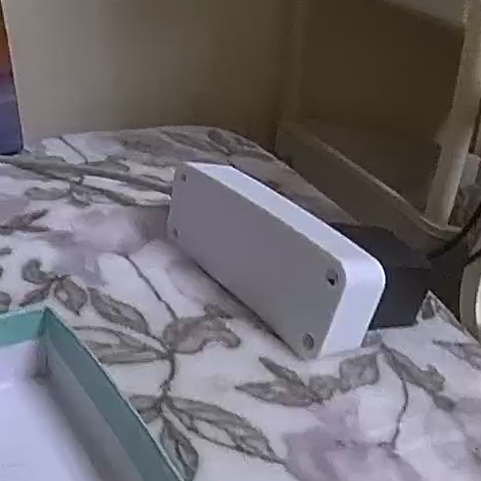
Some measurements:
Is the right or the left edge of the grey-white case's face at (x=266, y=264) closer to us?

right

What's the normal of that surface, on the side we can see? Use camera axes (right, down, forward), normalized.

[-0.73, 0.04, -0.68]

